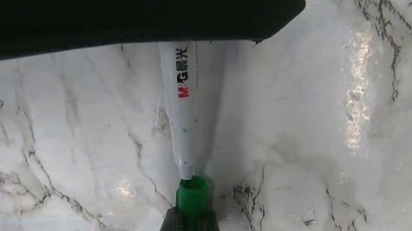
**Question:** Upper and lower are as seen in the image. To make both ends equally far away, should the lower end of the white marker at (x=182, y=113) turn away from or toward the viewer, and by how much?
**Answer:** turn it 40 degrees toward the viewer

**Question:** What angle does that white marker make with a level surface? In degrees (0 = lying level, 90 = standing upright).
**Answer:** 21 degrees

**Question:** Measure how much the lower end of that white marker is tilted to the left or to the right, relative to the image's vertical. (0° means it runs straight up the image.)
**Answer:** 4 degrees to the right

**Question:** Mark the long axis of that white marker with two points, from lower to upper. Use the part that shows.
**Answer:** (x=186, y=180) and (x=177, y=42)

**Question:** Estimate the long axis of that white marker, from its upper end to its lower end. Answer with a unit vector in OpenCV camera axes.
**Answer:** [0.00, 0.78, 0.63]

